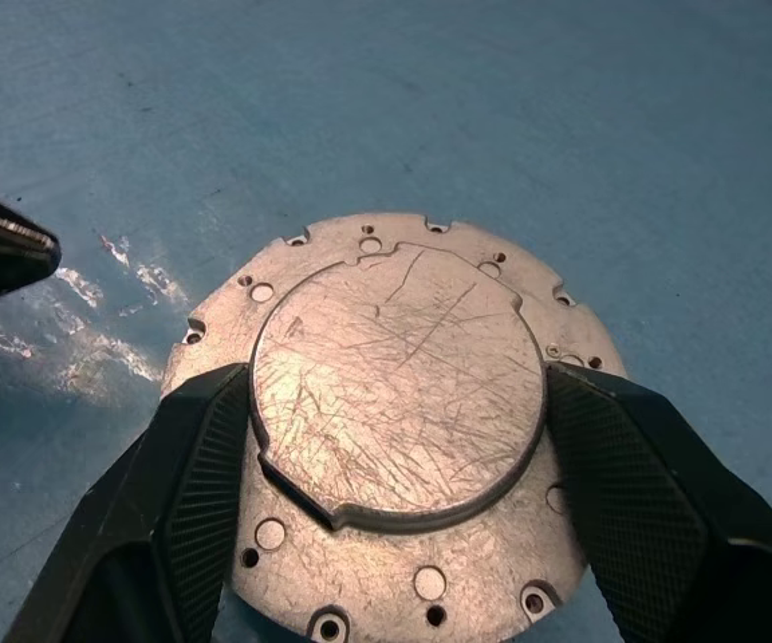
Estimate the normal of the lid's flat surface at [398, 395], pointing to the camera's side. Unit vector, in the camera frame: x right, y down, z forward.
(0.07, -0.56, -0.82)
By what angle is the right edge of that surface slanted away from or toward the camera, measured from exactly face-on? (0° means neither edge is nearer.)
6° away
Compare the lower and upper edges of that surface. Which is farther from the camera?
Upper
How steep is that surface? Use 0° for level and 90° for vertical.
7°
